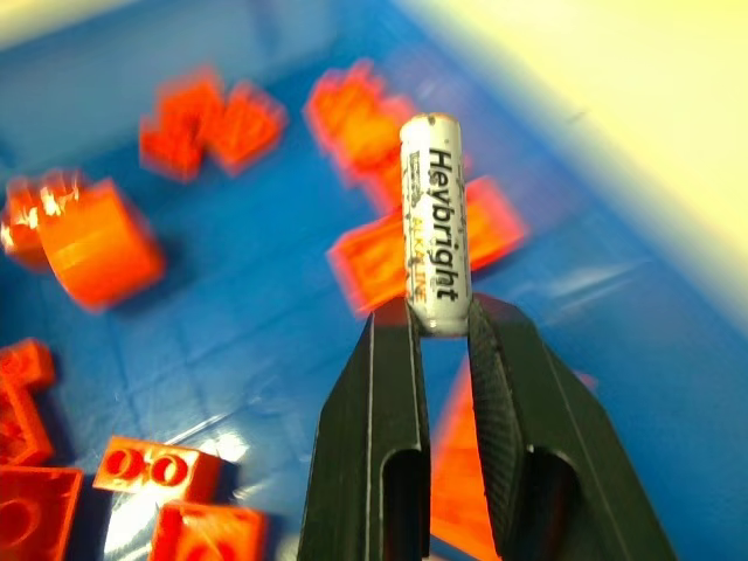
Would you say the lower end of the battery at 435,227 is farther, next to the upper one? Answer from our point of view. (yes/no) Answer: No
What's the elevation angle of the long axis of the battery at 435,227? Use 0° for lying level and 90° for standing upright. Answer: 16 degrees
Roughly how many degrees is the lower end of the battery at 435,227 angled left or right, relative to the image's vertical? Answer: Right by 2 degrees
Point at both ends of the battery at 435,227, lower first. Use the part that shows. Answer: 439,336 and 430,113
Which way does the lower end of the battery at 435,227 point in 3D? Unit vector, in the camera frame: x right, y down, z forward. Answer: (0.01, 0.98, -0.21)
